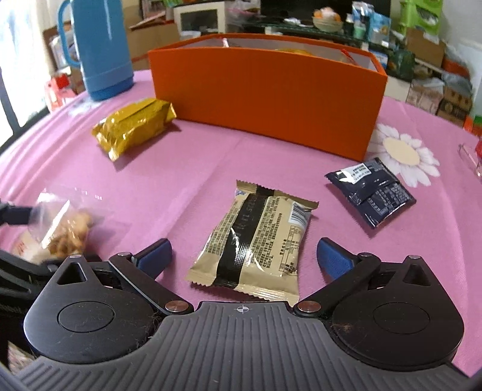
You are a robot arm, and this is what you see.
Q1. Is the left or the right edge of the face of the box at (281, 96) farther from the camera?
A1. Left.

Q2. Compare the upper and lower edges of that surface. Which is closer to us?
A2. Upper.

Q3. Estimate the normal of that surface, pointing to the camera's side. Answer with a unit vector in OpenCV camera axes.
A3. (-0.41, 0.69, -0.60)

